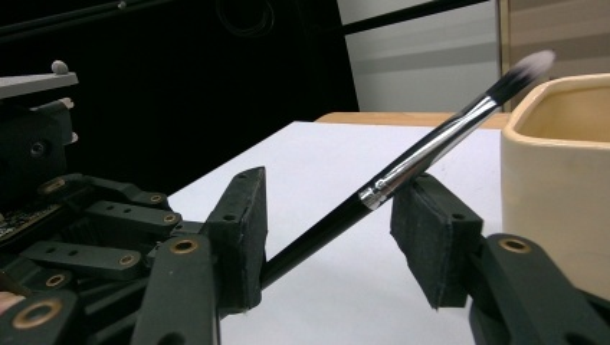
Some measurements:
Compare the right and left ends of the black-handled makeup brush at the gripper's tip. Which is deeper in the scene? the left end
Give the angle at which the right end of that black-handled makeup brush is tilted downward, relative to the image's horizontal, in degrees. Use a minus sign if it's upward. -38
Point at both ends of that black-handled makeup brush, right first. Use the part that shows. x=554, y=53 and x=257, y=283
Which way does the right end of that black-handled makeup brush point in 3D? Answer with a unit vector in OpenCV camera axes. x=0.62, y=-0.60, z=-0.51
